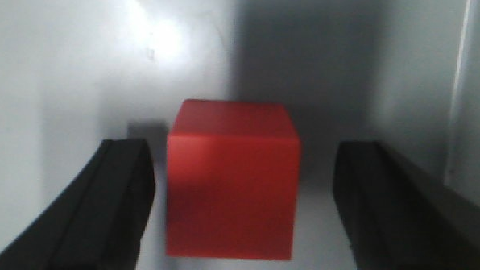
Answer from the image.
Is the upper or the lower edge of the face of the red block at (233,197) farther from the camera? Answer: The lower edge.
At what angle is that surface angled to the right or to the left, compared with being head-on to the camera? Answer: 0°.
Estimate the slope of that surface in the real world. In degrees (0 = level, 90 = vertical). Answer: 3°.
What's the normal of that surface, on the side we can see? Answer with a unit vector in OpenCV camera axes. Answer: (0.01, 0.31, -0.95)
